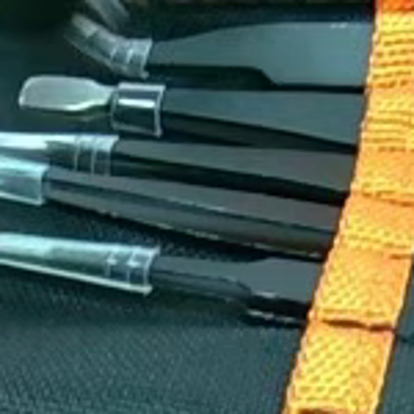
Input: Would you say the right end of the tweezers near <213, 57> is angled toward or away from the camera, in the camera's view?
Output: toward
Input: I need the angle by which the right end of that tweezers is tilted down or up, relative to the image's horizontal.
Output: 1 degree down
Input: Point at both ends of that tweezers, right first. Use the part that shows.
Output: <369, 61> and <65, 53>
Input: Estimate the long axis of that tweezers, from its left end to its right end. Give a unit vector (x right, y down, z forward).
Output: [0.97, 0.12, -0.21]
